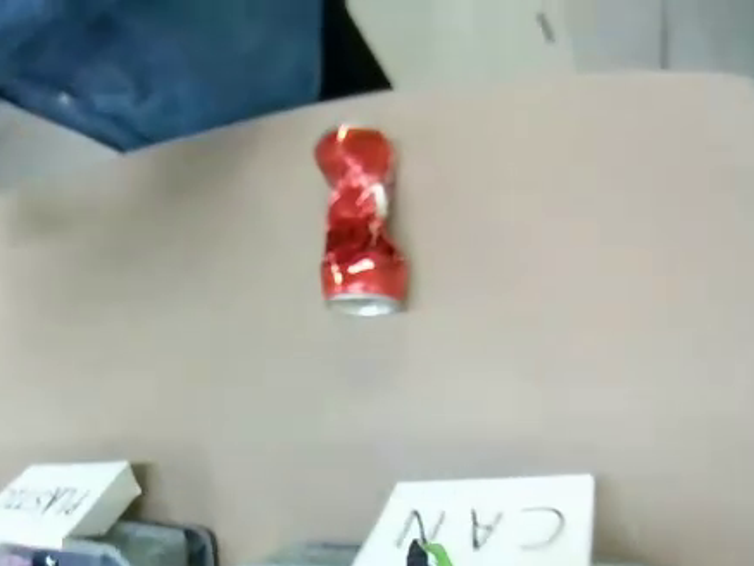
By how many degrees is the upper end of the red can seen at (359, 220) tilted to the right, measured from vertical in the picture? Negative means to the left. -2
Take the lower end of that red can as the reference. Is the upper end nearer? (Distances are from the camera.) No.
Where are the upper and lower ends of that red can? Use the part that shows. (354, 125) and (361, 315)
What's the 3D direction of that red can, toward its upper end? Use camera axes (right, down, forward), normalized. x=-0.01, y=-0.95, z=0.30
